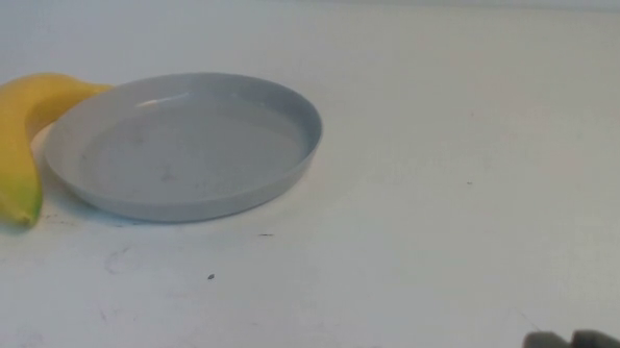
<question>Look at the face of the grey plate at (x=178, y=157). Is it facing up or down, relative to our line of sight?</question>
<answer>up</answer>
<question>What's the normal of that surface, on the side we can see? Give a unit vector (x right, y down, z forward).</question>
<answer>[0.02, -0.84, -0.54]</answer>
